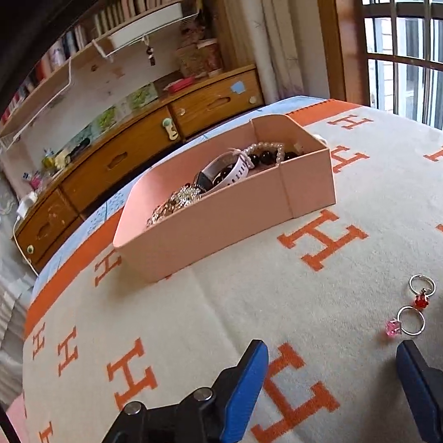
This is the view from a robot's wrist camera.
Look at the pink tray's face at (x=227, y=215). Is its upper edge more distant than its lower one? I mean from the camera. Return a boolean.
False
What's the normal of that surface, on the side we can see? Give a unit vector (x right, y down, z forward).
x=0.10, y=0.57, z=-0.82
